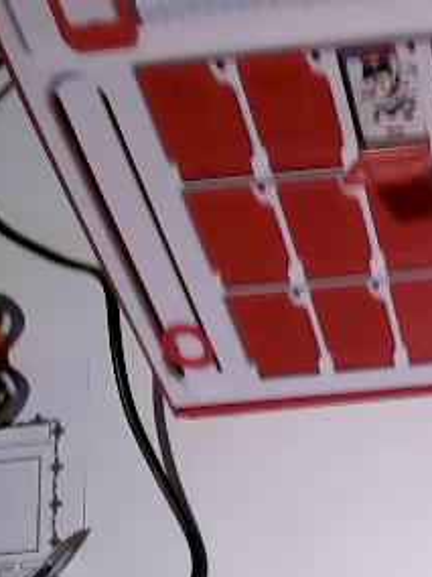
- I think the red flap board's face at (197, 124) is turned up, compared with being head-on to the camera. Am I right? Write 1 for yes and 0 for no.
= 0
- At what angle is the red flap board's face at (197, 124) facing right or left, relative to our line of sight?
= Left by 18 degrees.
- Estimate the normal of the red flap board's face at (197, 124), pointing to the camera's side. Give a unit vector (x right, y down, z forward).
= x=-0.28, y=0.43, z=-0.86
